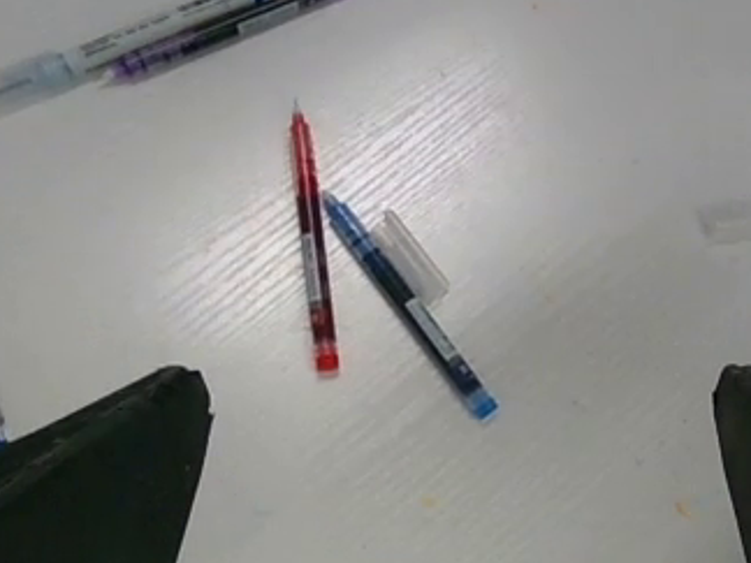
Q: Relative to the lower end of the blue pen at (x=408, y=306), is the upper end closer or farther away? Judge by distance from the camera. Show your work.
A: Ends: upper (x=323, y=194); lower (x=491, y=416)
Axis, lower to upper (right, down, forward): (-0.58, -0.78, 0.23)
Result: farther away
